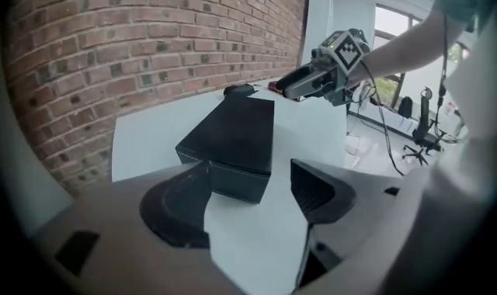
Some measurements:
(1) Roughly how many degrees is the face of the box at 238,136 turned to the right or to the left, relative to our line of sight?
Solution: Right by 2 degrees
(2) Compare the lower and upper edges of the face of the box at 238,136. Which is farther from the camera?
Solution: Upper
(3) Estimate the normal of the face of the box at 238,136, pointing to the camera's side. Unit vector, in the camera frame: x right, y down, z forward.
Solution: x=0.08, y=-0.69, z=-0.72
